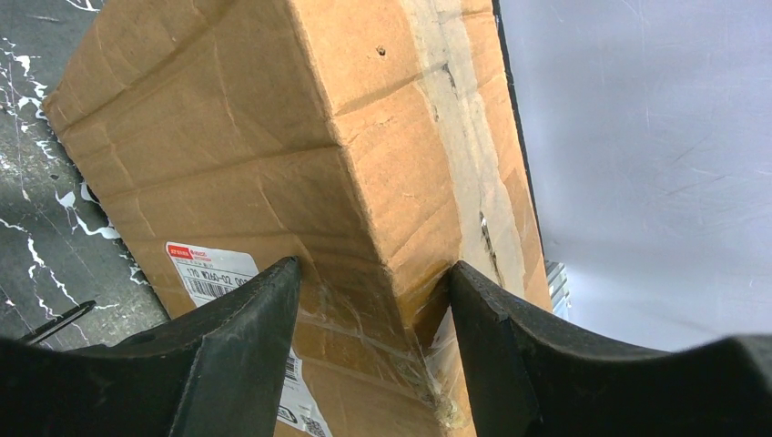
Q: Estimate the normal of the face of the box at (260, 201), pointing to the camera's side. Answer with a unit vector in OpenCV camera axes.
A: x=-0.55, y=0.43, z=-0.72
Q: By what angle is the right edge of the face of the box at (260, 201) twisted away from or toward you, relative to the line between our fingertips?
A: toward by 34°
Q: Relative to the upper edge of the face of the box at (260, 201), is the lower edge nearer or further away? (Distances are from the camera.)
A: further away
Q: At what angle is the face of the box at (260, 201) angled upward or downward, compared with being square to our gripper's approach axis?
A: up by 18°
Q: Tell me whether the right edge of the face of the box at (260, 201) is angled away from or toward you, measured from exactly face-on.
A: toward
